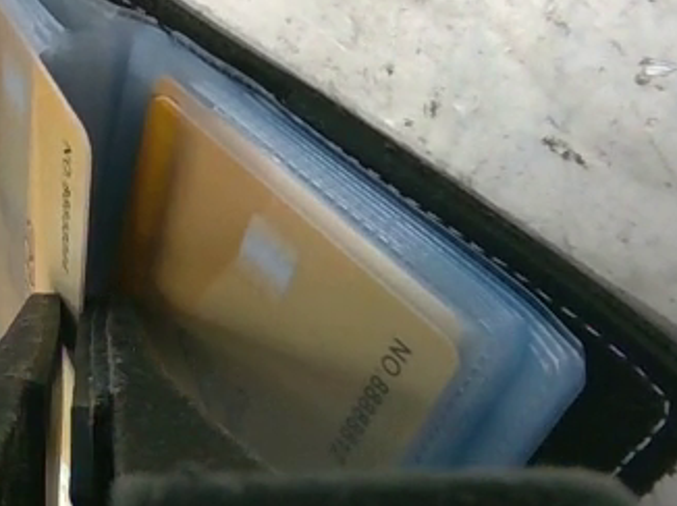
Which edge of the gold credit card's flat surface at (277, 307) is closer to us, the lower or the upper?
Upper
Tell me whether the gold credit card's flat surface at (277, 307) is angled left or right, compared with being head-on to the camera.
Left
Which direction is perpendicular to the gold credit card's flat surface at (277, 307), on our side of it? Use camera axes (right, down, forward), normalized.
x=-0.60, y=0.35, z=-0.72
